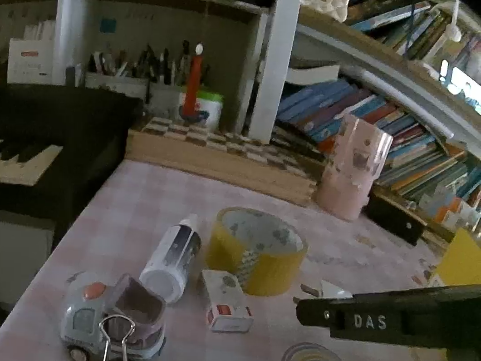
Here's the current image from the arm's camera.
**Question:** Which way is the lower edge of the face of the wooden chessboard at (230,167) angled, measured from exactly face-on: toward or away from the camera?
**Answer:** away from the camera

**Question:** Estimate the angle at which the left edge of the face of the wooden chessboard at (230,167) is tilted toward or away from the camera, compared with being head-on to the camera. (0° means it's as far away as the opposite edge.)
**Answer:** 4° toward the camera

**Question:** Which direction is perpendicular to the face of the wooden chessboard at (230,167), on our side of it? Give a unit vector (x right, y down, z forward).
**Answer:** x=0.09, y=0.24, z=-0.97

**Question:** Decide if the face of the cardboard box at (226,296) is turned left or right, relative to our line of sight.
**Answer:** right

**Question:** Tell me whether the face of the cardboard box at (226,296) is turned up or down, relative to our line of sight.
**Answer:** up

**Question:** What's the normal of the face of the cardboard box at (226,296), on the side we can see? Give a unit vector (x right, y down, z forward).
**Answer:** x=0.29, y=-0.90, z=-0.33

